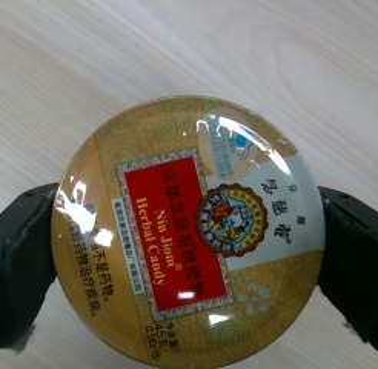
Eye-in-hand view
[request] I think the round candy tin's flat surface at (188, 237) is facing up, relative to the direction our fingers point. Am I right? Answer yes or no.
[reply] yes
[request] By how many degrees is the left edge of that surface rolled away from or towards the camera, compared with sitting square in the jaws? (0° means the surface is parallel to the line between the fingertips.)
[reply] 1 degree away
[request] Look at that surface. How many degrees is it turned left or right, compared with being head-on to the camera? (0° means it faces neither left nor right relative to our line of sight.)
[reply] 5 degrees right
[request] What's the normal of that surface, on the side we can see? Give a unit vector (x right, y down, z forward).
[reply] (0.09, -0.05, -0.99)
